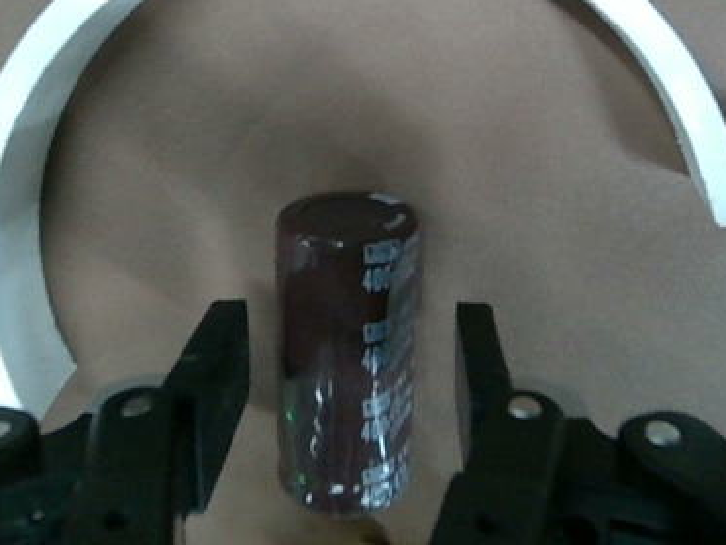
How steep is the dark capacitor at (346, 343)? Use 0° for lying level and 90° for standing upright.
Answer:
2°
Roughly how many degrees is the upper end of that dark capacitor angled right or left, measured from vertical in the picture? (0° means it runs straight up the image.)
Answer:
right by 2°
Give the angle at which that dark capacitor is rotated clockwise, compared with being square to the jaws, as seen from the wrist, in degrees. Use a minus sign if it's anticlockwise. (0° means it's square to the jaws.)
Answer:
3
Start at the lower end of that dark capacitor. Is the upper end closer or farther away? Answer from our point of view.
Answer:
closer
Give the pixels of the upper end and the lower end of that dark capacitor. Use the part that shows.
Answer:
(351, 192) and (341, 514)
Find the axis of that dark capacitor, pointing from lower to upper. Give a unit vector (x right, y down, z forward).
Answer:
[0.03, -0.92, -0.39]
